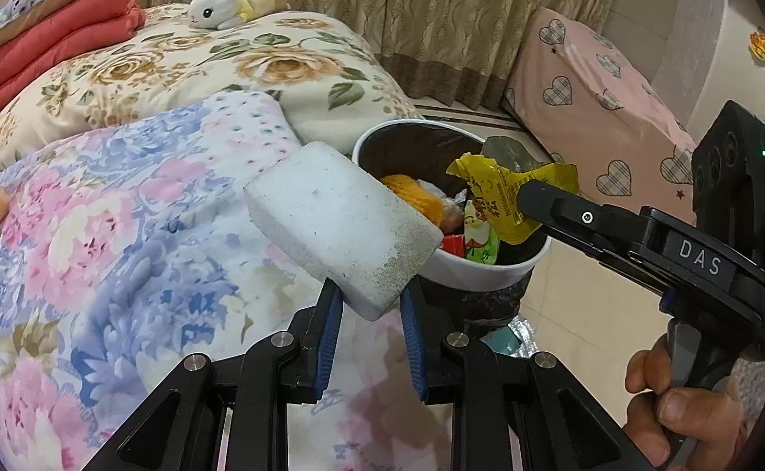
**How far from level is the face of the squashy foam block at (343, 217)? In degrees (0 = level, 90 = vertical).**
11 degrees

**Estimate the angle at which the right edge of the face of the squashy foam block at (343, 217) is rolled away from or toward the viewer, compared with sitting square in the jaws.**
Away from the viewer by 10 degrees

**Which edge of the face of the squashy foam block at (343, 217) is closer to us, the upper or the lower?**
The lower edge

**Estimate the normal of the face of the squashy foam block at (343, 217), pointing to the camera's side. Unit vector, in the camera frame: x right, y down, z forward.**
[0.23, -0.48, -0.85]

